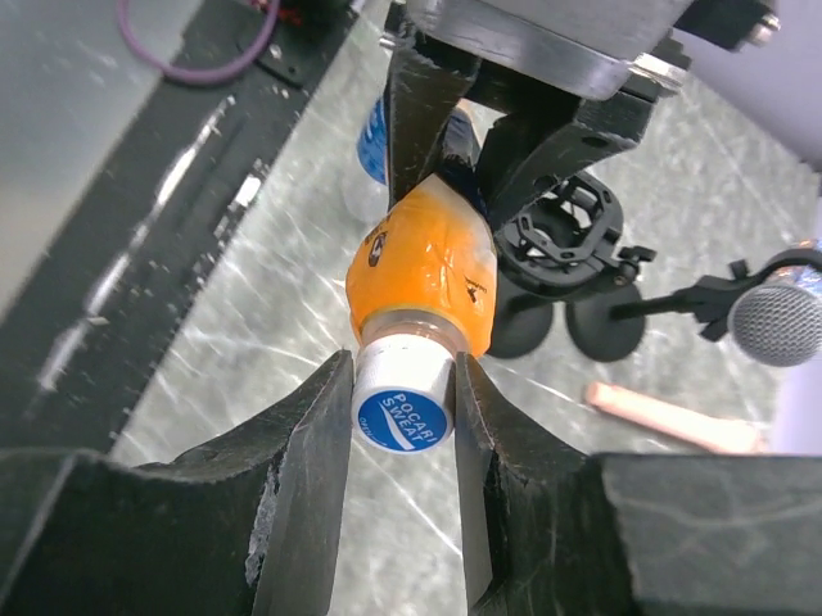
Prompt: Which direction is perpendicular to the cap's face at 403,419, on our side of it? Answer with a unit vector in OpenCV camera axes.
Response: x=-0.04, y=0.56, z=-0.83

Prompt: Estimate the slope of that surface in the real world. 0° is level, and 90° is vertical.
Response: 47 degrees

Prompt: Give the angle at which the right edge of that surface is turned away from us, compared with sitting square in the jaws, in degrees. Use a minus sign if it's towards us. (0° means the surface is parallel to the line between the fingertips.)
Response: -1

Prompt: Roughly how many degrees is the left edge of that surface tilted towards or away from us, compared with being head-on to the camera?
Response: 4 degrees away

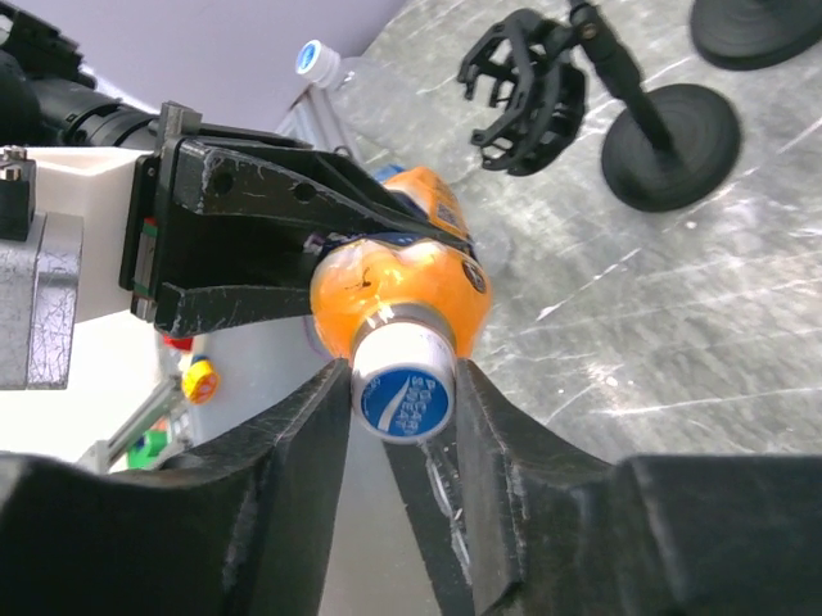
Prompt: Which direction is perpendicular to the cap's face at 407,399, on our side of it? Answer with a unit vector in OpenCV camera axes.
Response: x=0.03, y=0.38, z=-0.92

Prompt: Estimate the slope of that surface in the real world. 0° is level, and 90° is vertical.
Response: 54 degrees

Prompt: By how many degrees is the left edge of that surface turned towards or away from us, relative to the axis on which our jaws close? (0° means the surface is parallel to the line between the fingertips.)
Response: 4 degrees towards

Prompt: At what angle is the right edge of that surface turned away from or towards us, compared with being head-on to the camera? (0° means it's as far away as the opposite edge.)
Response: 2 degrees away

